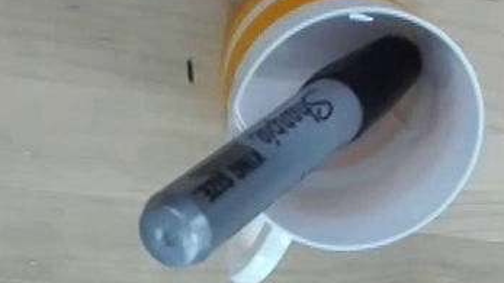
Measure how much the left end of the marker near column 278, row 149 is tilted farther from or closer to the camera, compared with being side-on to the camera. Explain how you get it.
Ends: left column 147, row 249; right column 415, row 44
Axis, right to left (right, down, forward): (-0.51, 0.37, -0.78)
Result: Closer to the camera by 53°.

